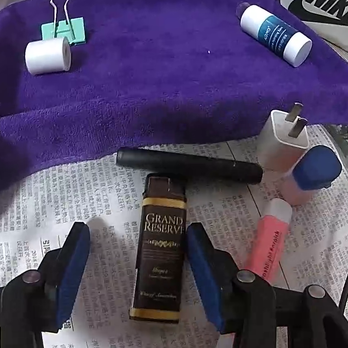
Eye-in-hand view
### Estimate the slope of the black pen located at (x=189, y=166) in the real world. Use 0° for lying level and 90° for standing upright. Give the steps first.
Ends: left (x=115, y=156); right (x=262, y=175)
Axis, right to left (right, down, forward): x=-0.99, y=-0.13, z=-0.04
Up: x=0.14, y=-0.47, z=-0.87
Result: 2°

